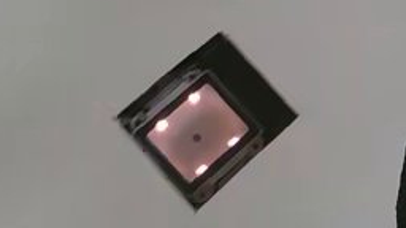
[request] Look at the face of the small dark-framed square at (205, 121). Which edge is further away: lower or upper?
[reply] Upper.
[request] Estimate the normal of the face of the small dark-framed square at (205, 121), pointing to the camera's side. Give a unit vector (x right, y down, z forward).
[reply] [0.08, -0.17, -0.98]
